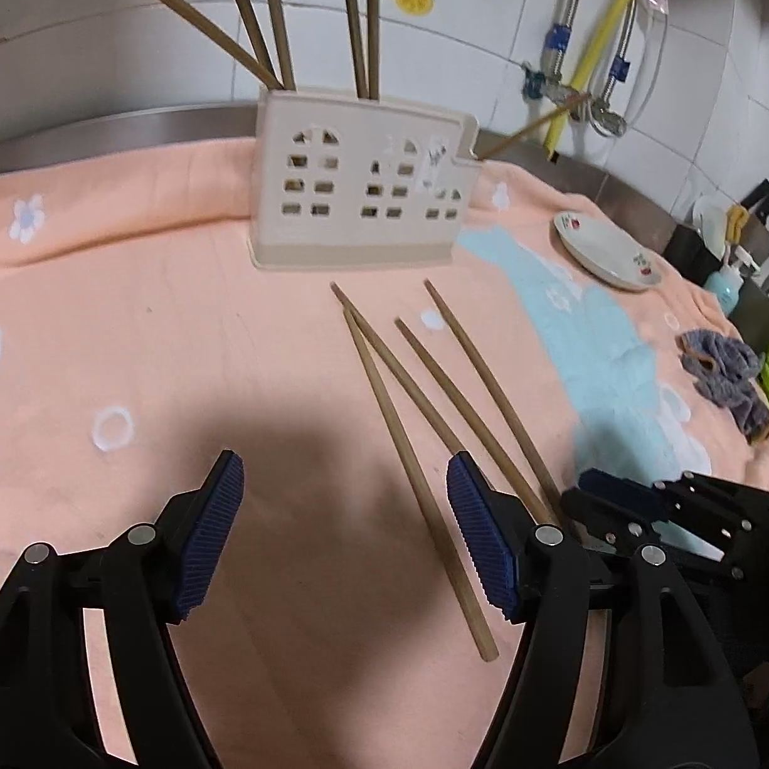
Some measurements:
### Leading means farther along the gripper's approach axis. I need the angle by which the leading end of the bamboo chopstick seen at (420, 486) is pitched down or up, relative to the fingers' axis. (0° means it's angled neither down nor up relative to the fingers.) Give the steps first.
Ends: upper (344, 309); lower (491, 661)
Axis, lower to upper (right, down, forward): x=-0.34, y=-0.76, z=0.55
Fingers: x=-0.11, y=-0.33, z=0.94
Result: up by 34 degrees

